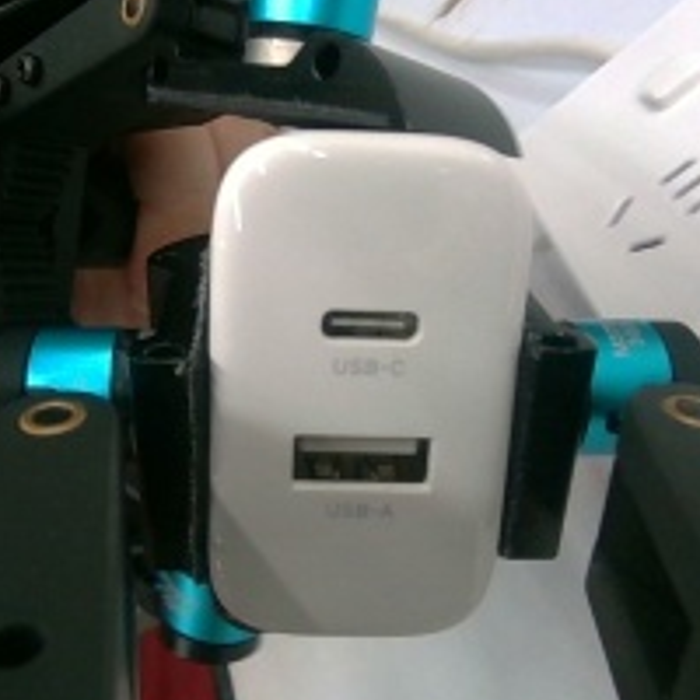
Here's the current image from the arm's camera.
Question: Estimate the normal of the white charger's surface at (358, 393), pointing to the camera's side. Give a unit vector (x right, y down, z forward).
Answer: x=0.11, y=0.21, z=-0.97

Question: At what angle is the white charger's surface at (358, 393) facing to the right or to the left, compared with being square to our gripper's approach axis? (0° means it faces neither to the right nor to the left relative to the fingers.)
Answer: 0°.

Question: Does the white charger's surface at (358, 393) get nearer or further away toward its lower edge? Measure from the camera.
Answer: Further away.

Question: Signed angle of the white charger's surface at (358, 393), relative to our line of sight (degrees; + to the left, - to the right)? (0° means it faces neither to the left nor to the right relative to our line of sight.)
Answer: -7

